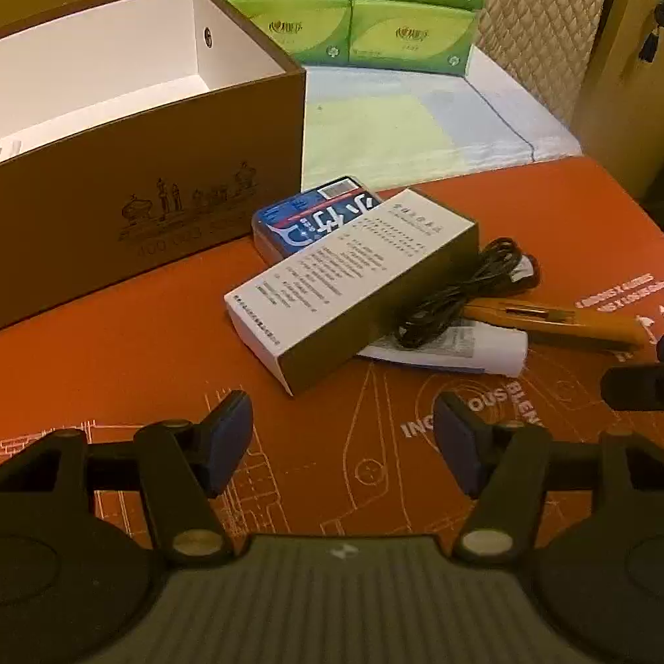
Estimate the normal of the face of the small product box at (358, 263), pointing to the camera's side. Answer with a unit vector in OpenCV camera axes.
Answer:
[-0.16, -0.64, -0.75]
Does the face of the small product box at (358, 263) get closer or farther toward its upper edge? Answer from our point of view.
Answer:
Farther
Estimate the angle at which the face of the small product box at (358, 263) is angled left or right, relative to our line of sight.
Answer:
Left by 10 degrees
